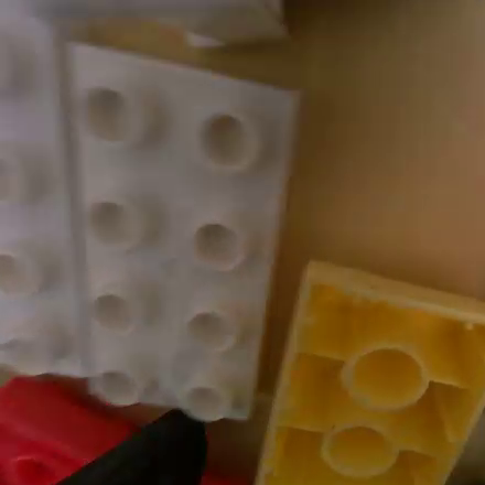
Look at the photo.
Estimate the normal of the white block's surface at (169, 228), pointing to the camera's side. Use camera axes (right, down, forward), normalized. x=-0.25, y=0.36, z=-0.90
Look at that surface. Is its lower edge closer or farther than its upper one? Farther.
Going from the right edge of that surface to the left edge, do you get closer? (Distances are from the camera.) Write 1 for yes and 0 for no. 0
